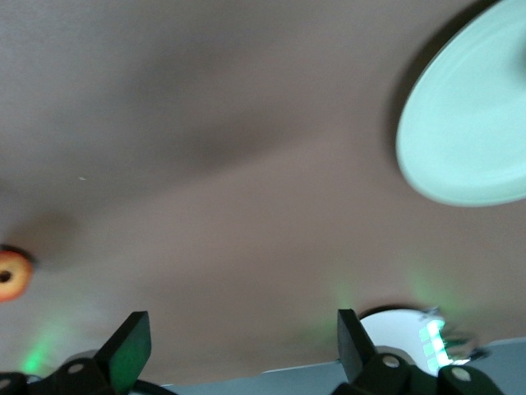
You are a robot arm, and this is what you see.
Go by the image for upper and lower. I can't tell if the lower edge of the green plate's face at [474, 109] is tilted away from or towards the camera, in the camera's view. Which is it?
away
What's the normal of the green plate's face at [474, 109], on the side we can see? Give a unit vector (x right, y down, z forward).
x=0.00, y=0.65, z=-0.76
